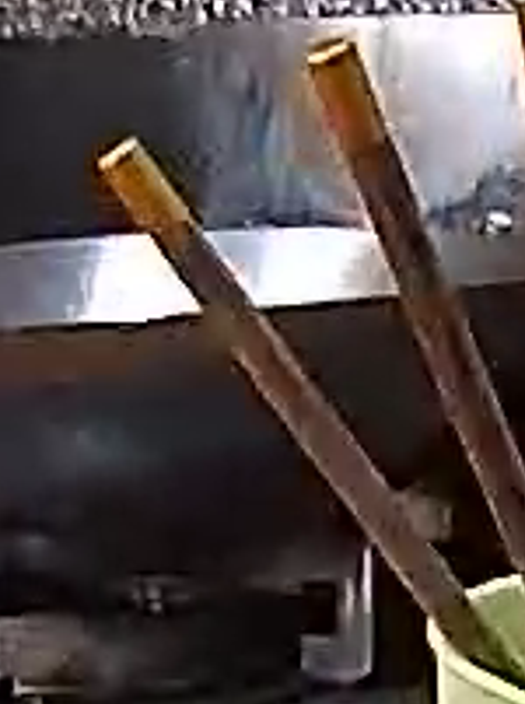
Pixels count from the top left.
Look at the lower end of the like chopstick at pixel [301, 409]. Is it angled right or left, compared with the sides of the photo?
right
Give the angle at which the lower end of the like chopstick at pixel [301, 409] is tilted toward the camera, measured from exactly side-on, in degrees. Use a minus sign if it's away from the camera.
-16
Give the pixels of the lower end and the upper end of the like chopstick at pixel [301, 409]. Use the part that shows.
[495, 674] and [111, 146]
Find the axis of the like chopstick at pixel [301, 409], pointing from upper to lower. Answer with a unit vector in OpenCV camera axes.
x=0.57, y=0.78, z=0.23
